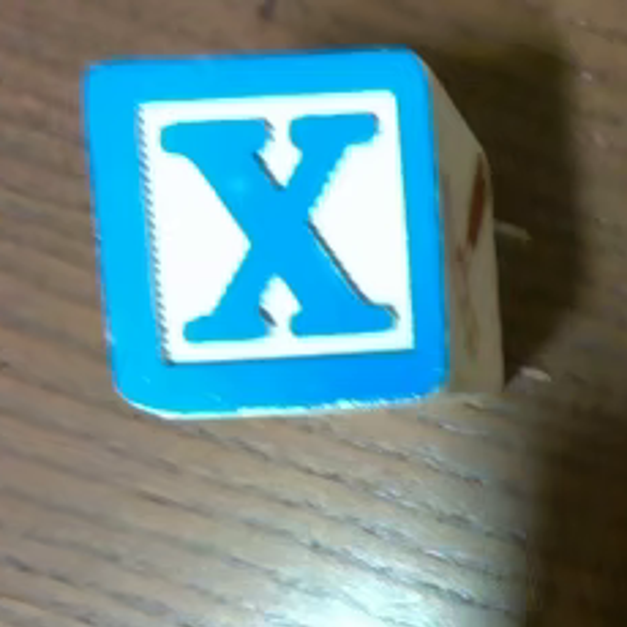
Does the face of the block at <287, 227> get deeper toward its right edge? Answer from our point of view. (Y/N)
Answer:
N
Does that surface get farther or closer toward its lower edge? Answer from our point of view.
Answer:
Closer
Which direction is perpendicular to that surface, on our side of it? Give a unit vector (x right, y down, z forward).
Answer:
(-0.35, -0.11, -0.93)
